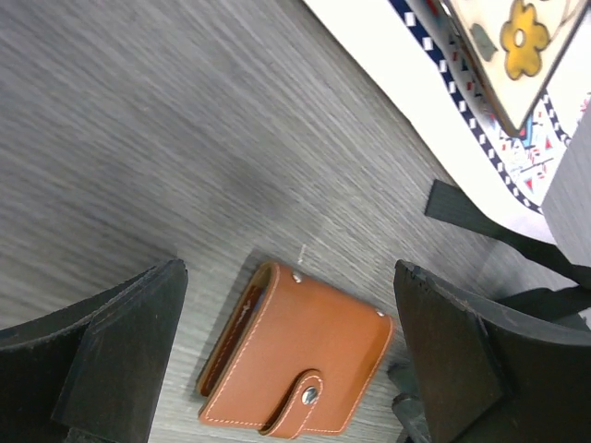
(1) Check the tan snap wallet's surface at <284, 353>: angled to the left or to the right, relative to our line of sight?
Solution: to the right
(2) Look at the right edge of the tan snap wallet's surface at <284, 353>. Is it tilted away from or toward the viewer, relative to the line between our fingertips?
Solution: away from the viewer
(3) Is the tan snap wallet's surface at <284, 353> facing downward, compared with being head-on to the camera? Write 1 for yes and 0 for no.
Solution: 1
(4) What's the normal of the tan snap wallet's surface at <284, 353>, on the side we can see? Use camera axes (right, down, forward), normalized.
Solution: [0.55, 0.22, -0.81]
